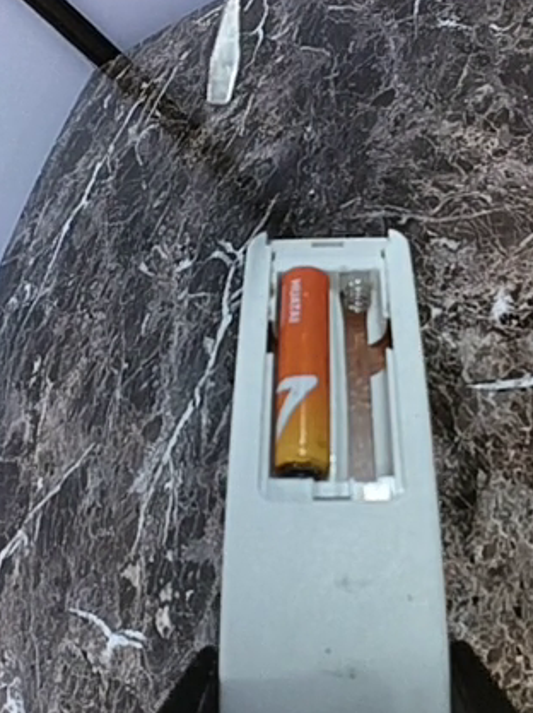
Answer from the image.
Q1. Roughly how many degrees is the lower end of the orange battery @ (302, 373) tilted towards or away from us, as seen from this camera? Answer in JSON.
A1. {"direction": "towards", "degrees": 32}

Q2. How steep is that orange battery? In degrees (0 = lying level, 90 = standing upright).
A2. 4 degrees.

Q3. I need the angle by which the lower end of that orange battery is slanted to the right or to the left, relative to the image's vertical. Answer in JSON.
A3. {"direction": "left", "degrees": 1}

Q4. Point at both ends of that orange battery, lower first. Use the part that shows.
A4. (301, 477) and (303, 268)

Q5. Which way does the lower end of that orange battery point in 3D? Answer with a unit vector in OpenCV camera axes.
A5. [-0.04, 0.84, -0.54]

